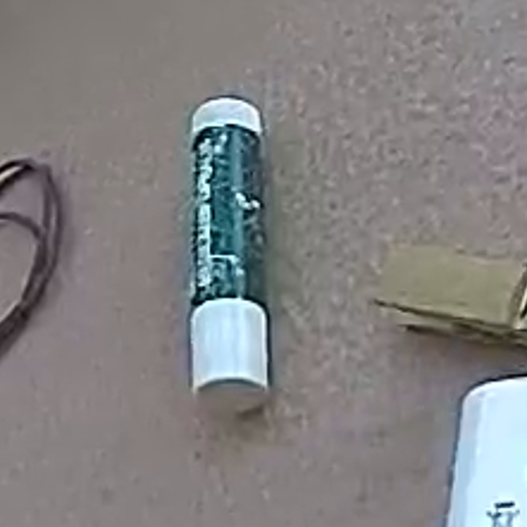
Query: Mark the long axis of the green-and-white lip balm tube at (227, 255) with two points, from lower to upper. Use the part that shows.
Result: (231, 411) and (226, 98)
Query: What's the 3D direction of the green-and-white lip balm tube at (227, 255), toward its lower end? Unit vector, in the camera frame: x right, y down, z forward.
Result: (0.03, 0.86, -0.52)
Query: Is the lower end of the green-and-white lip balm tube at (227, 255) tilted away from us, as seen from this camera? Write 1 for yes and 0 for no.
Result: 0
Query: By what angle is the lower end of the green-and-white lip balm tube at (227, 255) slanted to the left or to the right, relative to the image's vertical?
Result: to the right by 1°
